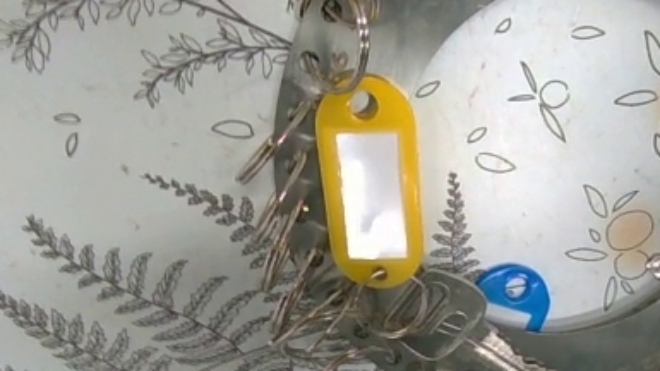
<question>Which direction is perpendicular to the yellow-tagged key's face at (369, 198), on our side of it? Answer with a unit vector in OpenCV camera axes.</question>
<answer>(-0.03, 0.27, -0.96)</answer>
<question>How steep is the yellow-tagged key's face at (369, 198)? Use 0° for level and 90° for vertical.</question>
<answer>2°</answer>
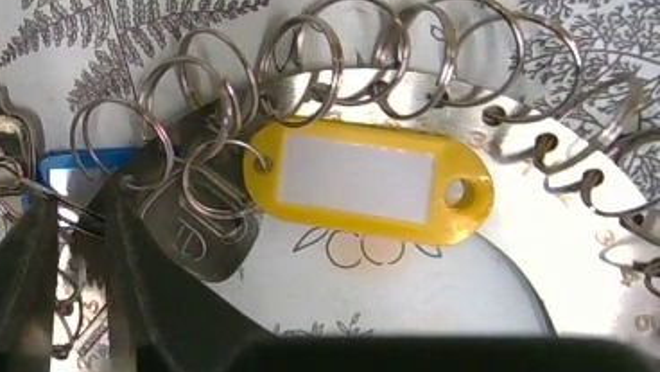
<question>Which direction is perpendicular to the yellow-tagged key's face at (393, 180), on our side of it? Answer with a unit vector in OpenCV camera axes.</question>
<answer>(0.04, 0.04, -1.00)</answer>
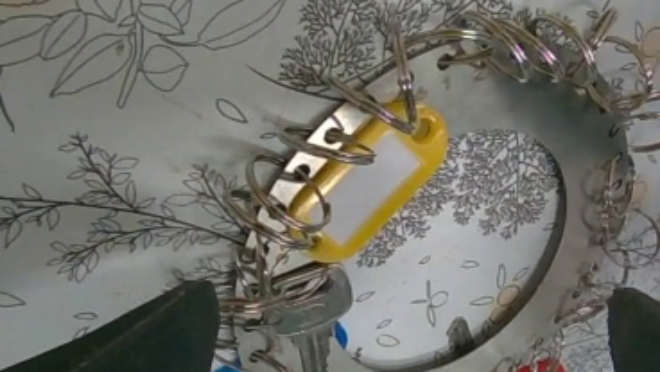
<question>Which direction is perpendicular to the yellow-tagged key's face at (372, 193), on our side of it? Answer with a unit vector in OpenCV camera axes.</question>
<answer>(0.31, 0.38, -0.87)</answer>
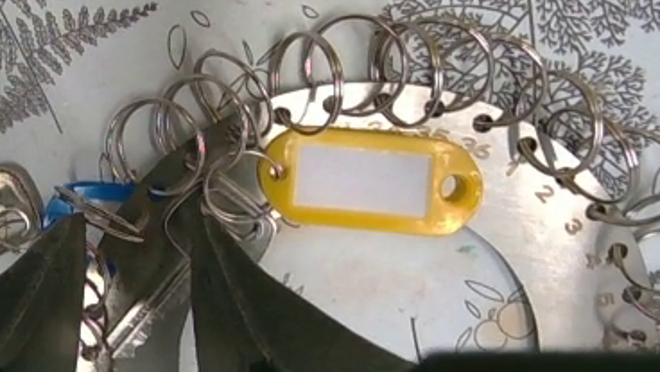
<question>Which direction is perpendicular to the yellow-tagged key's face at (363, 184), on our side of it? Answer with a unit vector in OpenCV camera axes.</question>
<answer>(0.21, 0.06, -0.98)</answer>
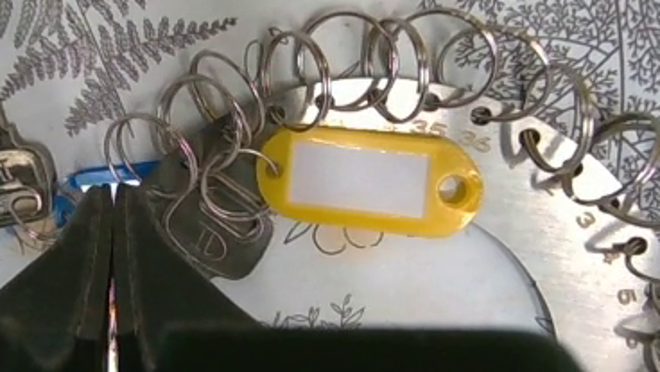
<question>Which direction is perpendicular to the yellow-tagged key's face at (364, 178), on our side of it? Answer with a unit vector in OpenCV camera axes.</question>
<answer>(0.13, 0.10, -0.99)</answer>
